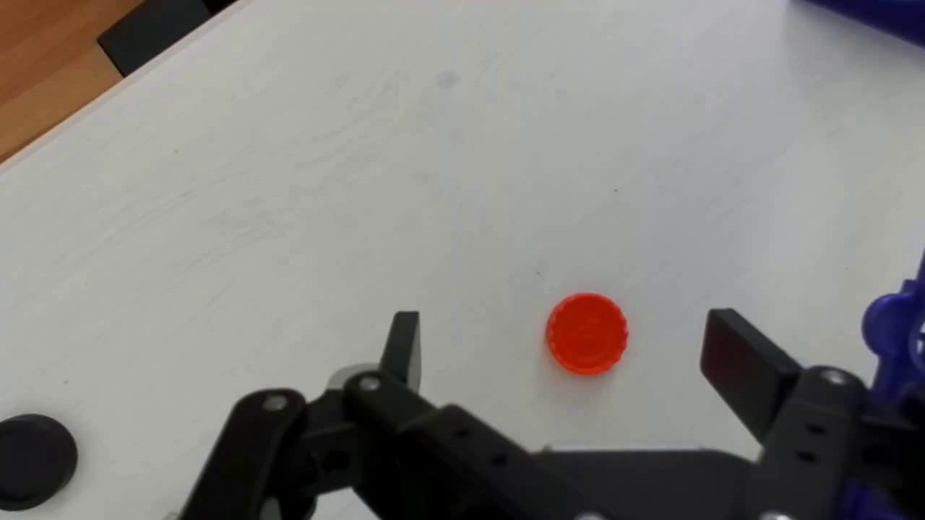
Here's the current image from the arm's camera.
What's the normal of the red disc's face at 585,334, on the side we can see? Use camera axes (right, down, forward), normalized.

x=0.05, y=0.04, z=-1.00

